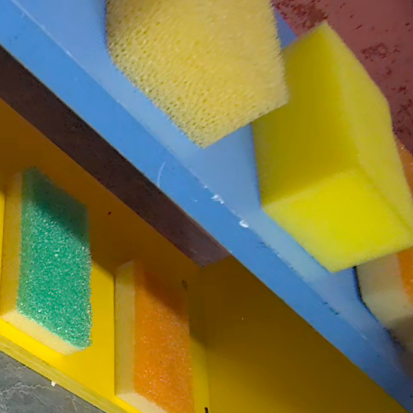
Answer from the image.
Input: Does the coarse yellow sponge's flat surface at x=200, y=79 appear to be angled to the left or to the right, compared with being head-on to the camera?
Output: right
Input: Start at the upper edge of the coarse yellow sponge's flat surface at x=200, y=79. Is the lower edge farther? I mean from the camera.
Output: yes
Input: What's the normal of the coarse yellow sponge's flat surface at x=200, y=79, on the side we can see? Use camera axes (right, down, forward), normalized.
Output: x=0.19, y=0.74, z=-0.64
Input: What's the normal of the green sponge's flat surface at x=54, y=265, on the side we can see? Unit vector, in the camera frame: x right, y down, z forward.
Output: x=0.86, y=-0.40, z=-0.31
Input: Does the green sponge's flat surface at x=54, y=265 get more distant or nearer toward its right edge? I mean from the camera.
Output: more distant
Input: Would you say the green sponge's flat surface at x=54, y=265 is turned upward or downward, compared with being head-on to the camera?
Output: up
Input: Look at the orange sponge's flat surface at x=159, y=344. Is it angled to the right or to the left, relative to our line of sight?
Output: right
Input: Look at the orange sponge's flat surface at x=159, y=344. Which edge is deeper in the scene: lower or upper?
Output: upper
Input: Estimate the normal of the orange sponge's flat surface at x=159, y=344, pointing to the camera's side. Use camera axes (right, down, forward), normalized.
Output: x=0.84, y=-0.43, z=-0.34
